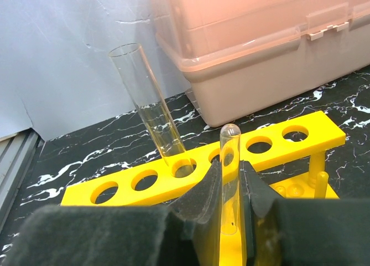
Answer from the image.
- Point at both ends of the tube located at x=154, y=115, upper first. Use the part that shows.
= x=122, y=45 and x=183, y=177
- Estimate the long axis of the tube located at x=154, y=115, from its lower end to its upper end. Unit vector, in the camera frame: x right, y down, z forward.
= x=-0.27, y=-0.74, z=-0.62
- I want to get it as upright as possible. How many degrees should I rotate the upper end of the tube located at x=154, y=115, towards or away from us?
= Turn it away from us by 4°
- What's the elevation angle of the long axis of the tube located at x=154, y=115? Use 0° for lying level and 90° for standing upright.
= 86°
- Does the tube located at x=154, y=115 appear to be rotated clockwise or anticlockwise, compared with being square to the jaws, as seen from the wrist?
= Anticlockwise
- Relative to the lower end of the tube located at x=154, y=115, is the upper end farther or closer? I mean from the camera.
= Closer
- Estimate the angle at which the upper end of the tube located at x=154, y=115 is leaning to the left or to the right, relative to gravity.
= 0°
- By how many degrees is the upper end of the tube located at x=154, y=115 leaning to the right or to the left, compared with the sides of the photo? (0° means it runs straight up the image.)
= Left by 25°
